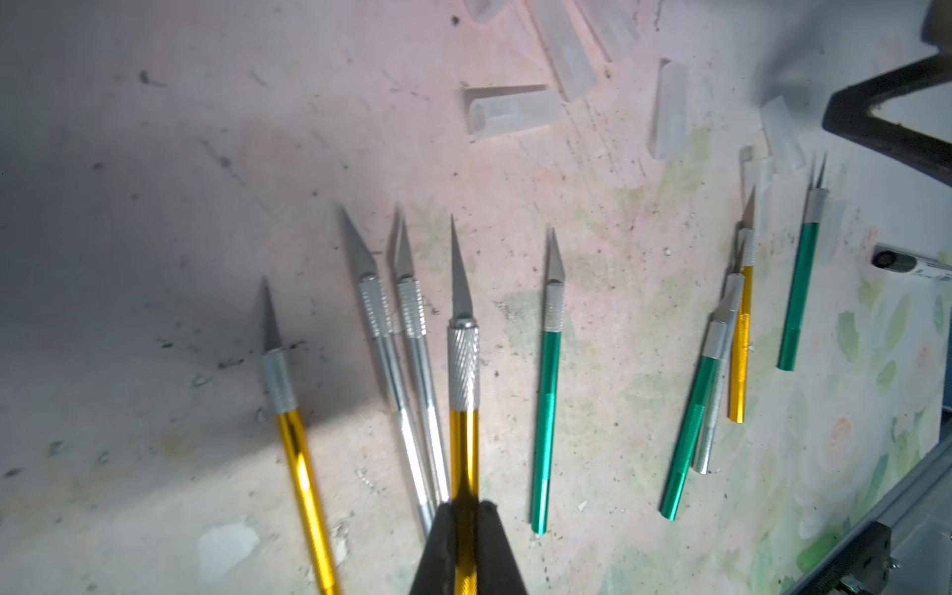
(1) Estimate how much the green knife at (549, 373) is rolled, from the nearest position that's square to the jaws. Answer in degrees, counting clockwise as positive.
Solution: 3
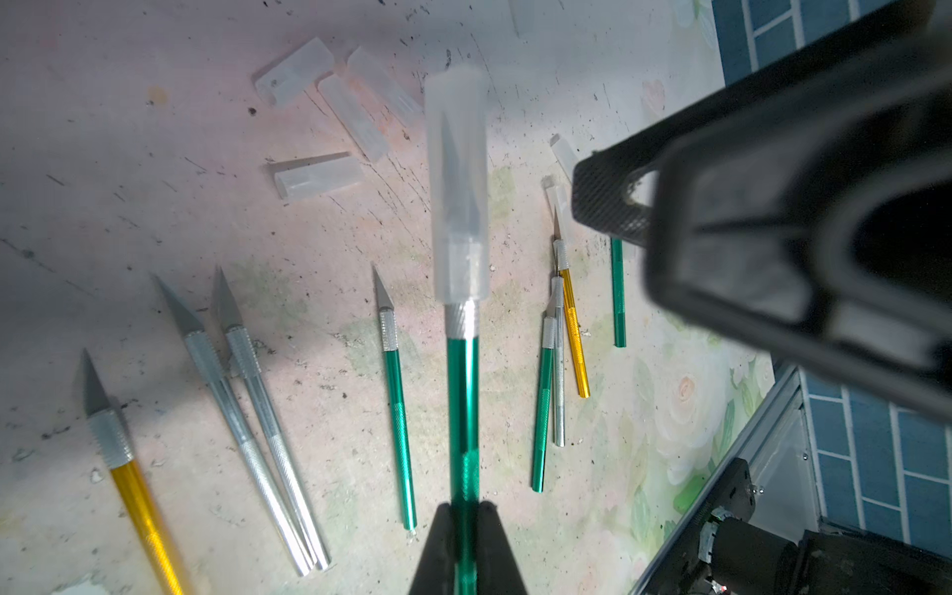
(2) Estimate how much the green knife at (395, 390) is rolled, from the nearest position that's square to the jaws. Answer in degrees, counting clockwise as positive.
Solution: -7
